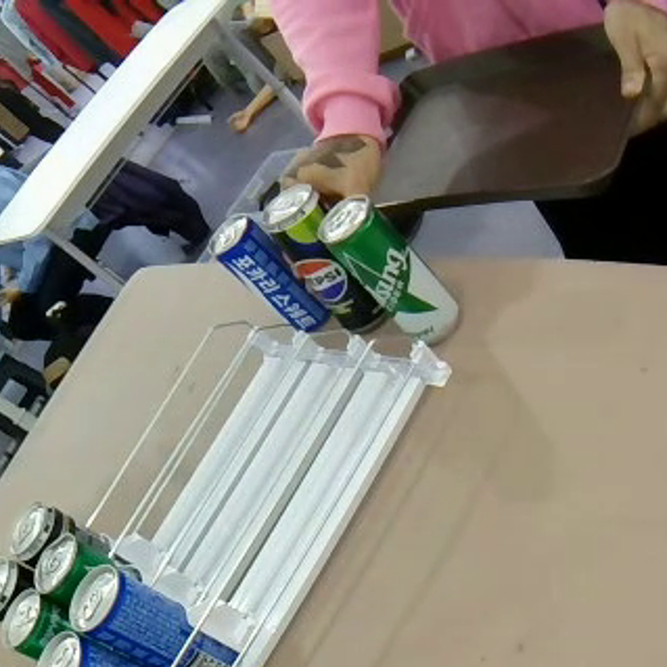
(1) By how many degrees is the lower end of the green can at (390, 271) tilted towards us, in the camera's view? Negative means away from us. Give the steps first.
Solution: Ends: lower (447, 335); upper (331, 209)
Axis, upper to lower (right, down, forward): (0.64, 0.62, 0.45)
Result: -27
